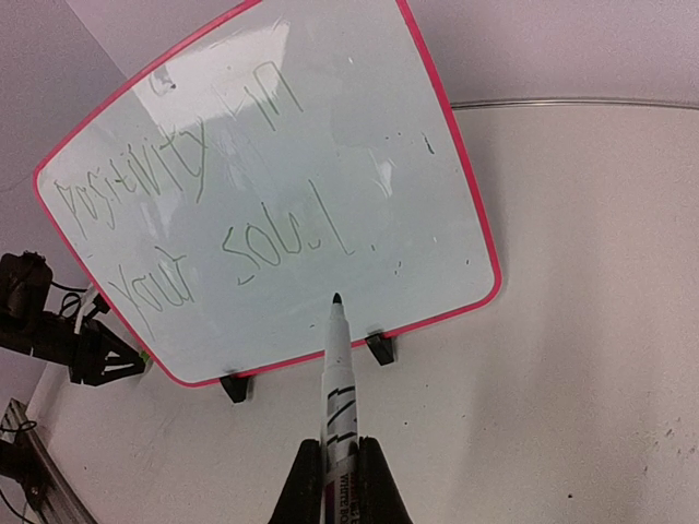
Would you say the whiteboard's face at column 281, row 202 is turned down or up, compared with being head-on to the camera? down
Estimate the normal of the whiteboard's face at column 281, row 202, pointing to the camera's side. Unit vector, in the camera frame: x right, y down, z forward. (-0.03, 0.55, -0.84)
